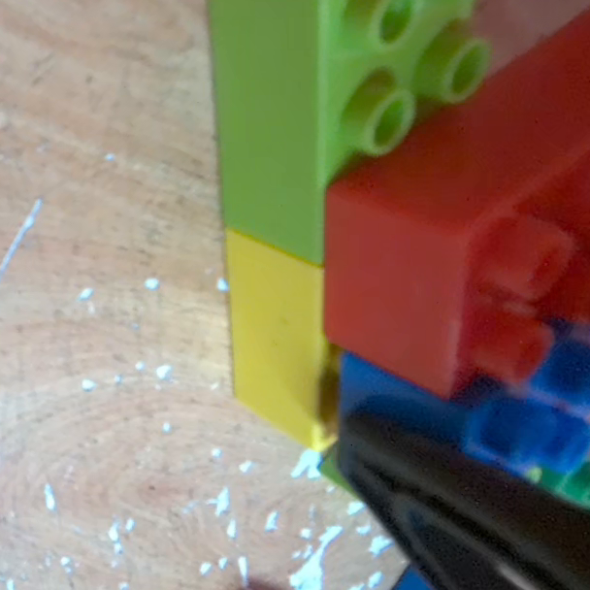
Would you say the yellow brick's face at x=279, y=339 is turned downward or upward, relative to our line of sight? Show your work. Normal (right, down, forward): [-0.54, 0.55, -0.64]
Result: Downward
